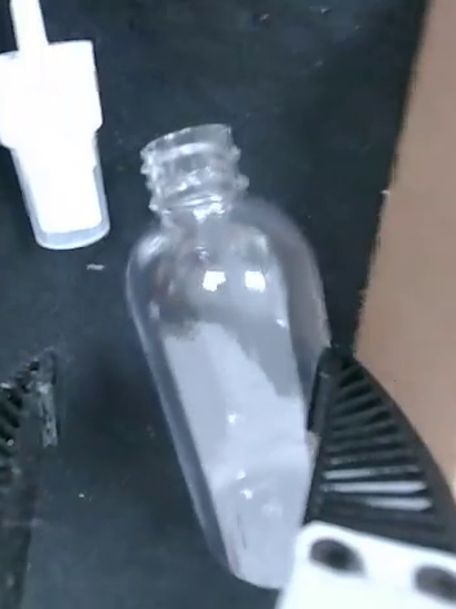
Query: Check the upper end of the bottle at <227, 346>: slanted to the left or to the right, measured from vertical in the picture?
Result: Left.
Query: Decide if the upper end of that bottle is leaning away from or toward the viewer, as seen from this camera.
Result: Toward.
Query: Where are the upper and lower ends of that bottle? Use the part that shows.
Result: <193, 126> and <265, 588>
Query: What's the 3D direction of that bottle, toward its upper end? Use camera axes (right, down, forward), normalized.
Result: x=-0.13, y=-0.92, z=-0.37
